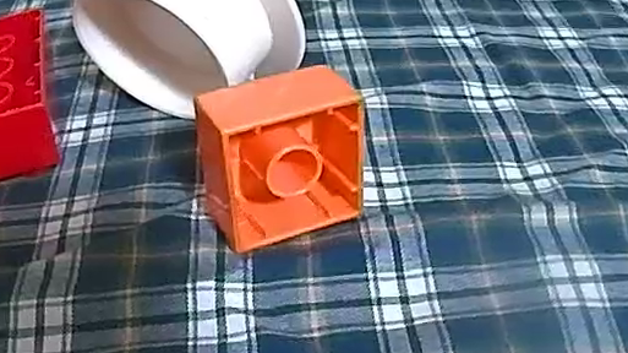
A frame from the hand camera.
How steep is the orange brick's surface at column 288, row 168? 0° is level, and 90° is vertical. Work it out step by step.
Normal (right, down, forward): [0.43, 0.44, -0.79]
Up: [0.00, -0.78, -0.62]
Result: 82°.
